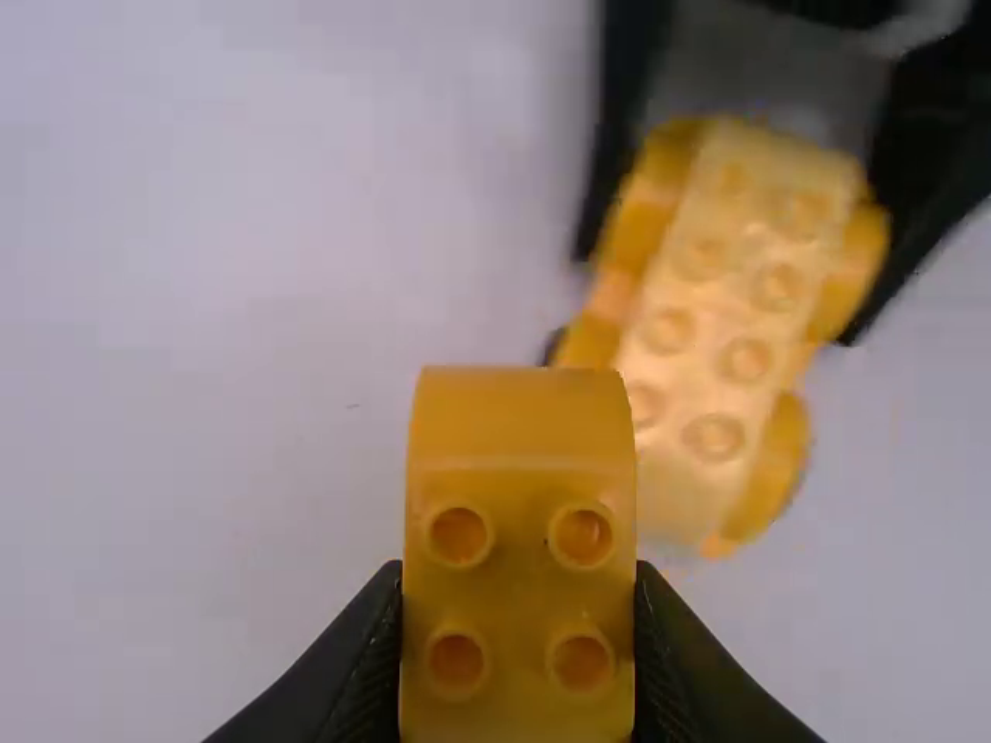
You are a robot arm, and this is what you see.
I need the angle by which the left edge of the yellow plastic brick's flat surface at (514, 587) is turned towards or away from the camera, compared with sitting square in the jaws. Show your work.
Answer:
Normal (right, down, forward): [-0.05, -0.14, -0.99]
Line between the fingertips: [1.00, -0.01, -0.03]
Result: 1° away
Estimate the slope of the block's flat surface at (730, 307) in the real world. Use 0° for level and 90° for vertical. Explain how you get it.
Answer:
Normal (right, down, forward): [-0.12, -0.15, -0.98]
Up: [-0.10, -0.12, -0.99]
Result: 2°
